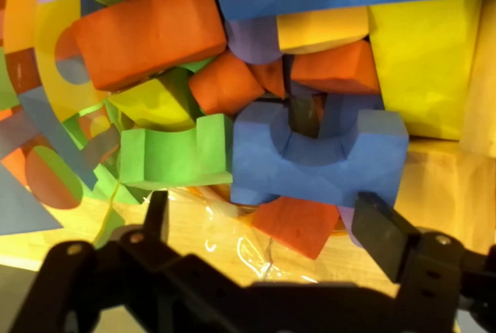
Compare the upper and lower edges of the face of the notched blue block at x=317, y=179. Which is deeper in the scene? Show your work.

Normal (right, down, forward): (-0.26, 0.30, -0.92)
Result: lower

